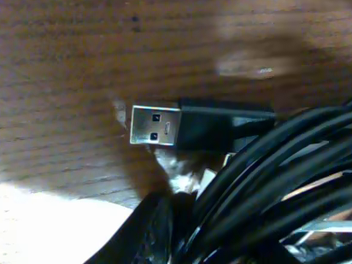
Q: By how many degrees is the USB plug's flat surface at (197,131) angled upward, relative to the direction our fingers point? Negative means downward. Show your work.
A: Normal (right, down, forward): x=0.03, y=0.54, z=-0.84
Fingers: x=0.06, y=-0.51, z=0.86
Result: -2
